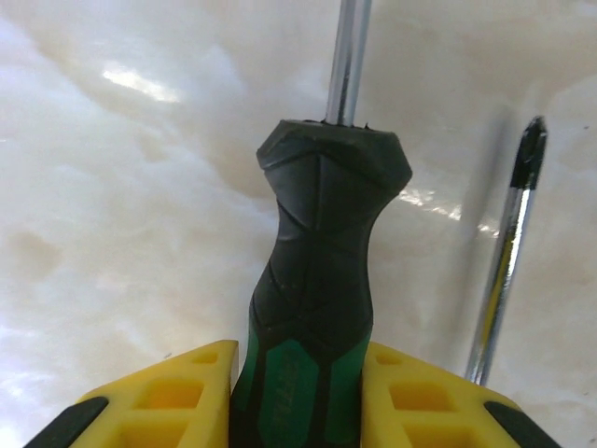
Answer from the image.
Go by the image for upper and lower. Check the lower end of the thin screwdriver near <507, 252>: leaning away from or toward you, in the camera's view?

Away

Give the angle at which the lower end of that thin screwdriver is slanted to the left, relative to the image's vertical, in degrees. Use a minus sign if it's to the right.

13

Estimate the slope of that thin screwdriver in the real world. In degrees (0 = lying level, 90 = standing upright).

3°

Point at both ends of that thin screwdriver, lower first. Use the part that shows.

<475, 383> and <538, 117>

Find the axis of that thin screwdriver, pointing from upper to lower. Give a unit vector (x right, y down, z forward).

(0.01, 0.93, 0.38)

